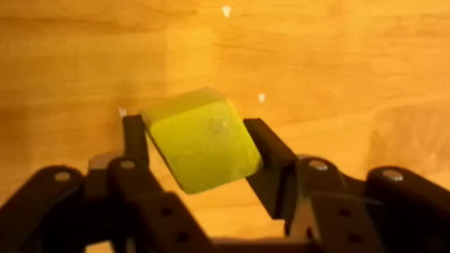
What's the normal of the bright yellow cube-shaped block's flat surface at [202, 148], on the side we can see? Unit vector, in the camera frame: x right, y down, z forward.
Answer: [0.14, -0.04, -0.99]
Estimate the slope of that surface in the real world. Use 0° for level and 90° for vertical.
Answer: 32 deg.
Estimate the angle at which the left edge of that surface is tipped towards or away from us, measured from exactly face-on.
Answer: 5 deg towards us.
